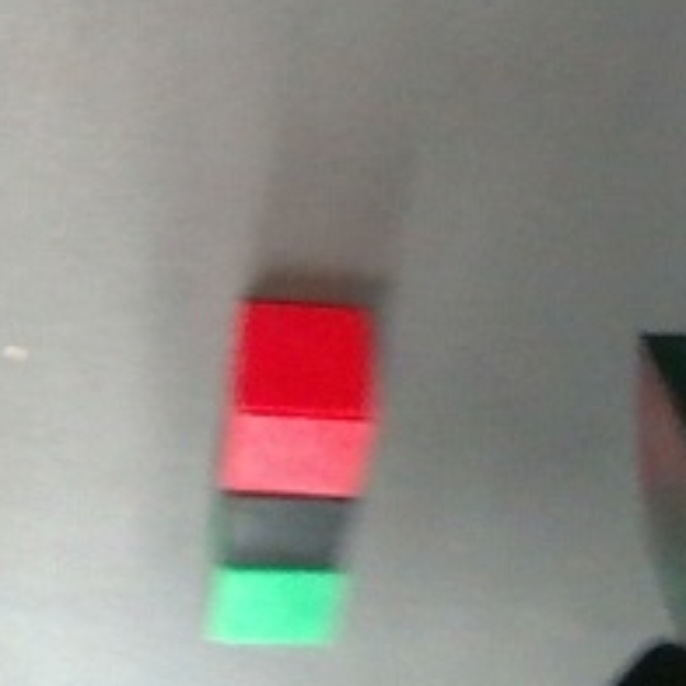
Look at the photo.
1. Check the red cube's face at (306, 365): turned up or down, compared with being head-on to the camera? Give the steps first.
Normal (right, down, forward): (0.16, -0.51, -0.84)
Result: up
